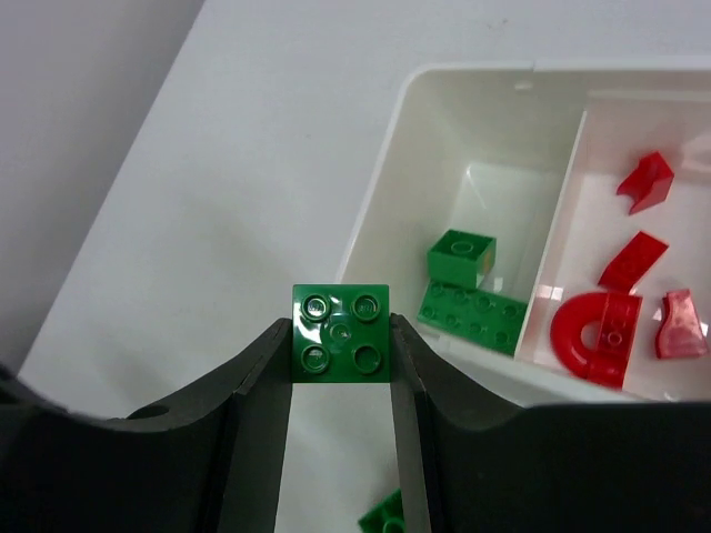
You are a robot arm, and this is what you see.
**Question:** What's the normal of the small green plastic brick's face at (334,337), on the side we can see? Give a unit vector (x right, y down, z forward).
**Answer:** [0.02, -0.13, -0.99]

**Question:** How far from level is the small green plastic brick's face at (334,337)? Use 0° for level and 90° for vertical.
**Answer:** 30 degrees

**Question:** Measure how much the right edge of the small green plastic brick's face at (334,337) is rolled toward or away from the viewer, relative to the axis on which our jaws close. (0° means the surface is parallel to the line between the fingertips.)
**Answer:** 2 degrees away from the viewer

